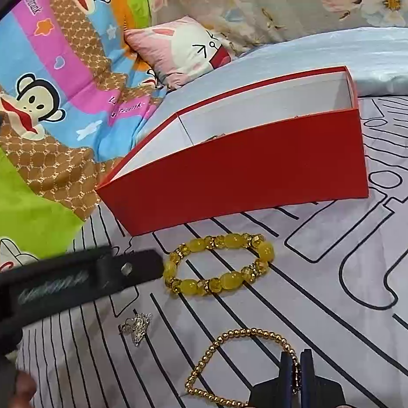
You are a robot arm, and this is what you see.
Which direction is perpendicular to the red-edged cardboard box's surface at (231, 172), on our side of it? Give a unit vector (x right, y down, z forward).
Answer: x=-0.31, y=0.66, z=-0.69
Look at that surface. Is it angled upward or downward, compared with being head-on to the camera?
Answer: Downward.
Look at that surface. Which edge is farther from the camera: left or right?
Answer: The left edge.
